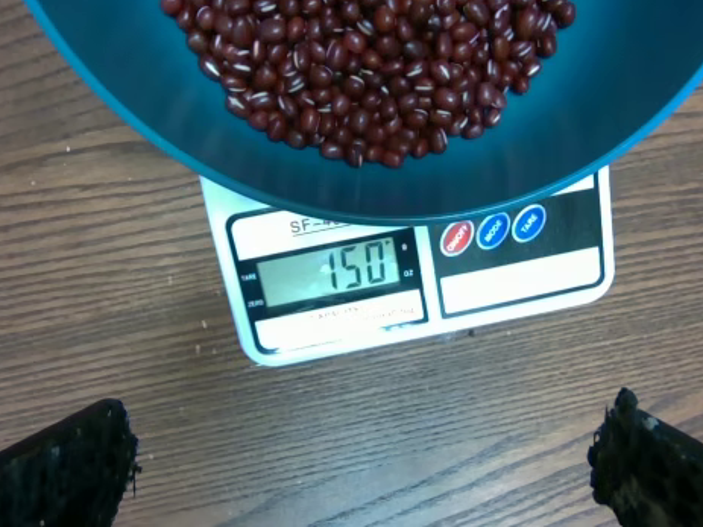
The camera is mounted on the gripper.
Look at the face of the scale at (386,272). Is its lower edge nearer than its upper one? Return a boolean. False
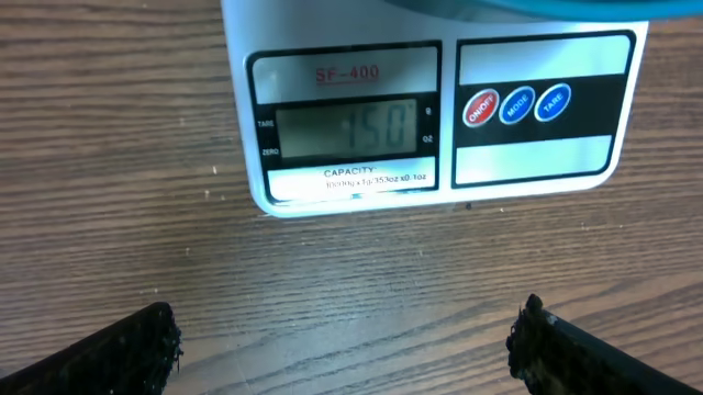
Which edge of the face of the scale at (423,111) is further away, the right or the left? The right edge
